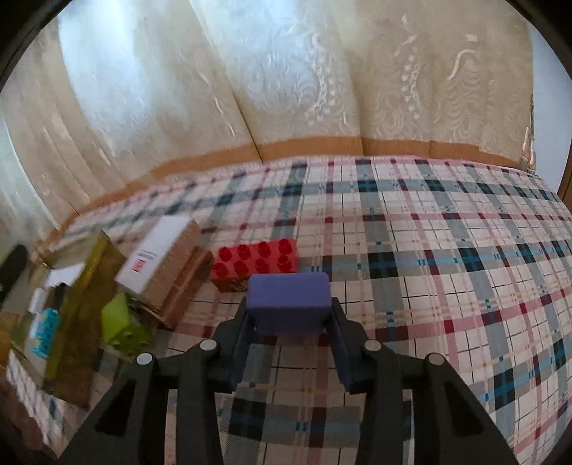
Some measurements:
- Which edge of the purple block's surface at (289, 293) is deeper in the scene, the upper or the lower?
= Upper.
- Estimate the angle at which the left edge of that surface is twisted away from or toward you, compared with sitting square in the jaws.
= Away by 6°.
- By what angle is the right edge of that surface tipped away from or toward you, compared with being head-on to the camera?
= Toward by 7°.
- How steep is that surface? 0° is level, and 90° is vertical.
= 5°.
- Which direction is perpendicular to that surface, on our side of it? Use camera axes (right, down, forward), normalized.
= [-0.11, -0.70, -0.70]
